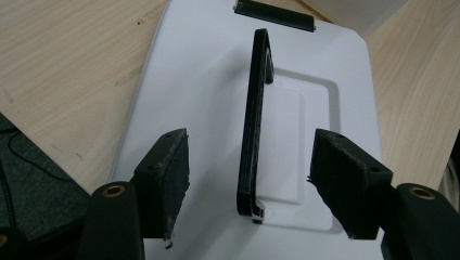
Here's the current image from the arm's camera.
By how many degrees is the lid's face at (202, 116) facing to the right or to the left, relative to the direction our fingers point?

right by 12°

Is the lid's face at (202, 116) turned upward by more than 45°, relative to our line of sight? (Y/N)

N

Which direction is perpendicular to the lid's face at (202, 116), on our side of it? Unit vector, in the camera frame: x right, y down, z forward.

[0.16, -0.35, -0.92]

